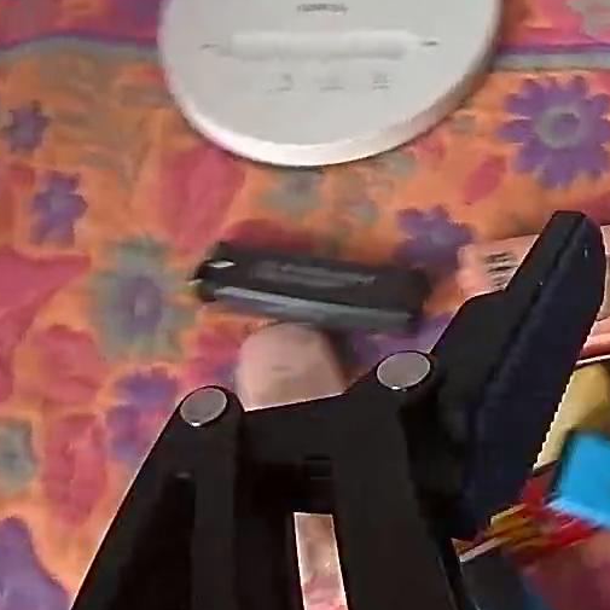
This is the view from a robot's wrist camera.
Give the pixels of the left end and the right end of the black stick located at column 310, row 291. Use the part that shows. column 191, row 268 and column 430, row 307
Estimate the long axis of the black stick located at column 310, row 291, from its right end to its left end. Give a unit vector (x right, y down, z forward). x=-0.95, y=-0.10, z=0.30
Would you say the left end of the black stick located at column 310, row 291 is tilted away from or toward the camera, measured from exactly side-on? away
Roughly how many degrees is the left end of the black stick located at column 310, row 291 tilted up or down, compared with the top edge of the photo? up by 9 degrees
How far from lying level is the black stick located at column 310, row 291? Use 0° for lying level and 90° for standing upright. 1 degree
